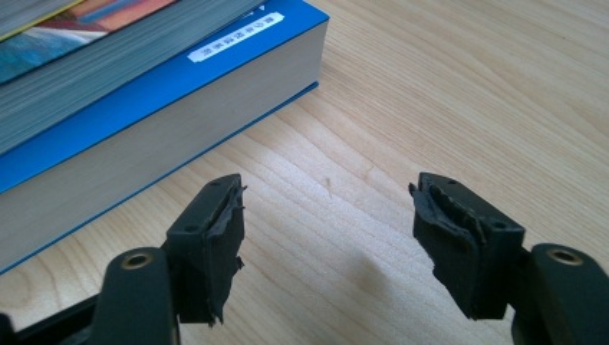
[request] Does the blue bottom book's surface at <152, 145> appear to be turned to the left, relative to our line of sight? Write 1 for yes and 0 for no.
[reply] 0
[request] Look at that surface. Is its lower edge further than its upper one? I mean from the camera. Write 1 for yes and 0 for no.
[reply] 1
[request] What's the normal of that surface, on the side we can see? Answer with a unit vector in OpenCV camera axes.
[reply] [0.68, 0.65, -0.35]
